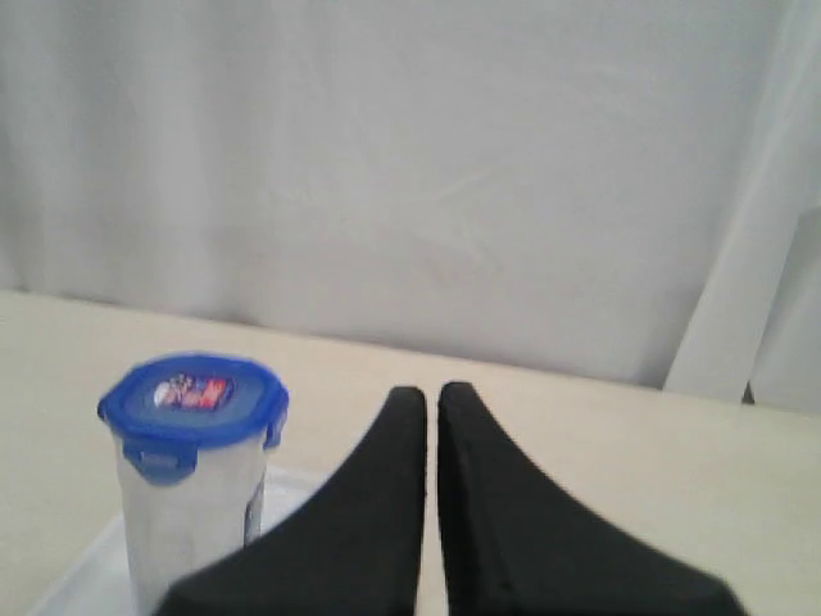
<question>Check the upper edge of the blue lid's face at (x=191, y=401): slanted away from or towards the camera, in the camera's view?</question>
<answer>away from the camera</answer>
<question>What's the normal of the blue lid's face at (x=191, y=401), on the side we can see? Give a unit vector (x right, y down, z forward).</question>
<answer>[0.12, -0.90, -0.41]</answer>
